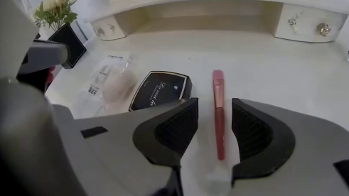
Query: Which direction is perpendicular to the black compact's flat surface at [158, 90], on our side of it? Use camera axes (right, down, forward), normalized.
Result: [-0.37, -0.38, -0.85]
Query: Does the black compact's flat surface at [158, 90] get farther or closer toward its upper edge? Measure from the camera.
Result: Farther.
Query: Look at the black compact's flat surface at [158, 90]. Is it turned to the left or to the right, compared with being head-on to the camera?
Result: Left.
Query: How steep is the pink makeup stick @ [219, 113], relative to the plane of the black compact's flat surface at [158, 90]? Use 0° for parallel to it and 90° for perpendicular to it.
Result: 5°.
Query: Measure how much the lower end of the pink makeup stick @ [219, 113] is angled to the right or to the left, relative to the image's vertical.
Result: 1° right.
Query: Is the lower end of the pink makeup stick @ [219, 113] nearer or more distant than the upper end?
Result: Nearer.
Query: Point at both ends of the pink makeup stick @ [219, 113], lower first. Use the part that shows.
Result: [220, 160] and [218, 70]
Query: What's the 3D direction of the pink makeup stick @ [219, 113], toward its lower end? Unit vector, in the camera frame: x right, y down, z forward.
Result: [-0.23, 0.89, -0.39]
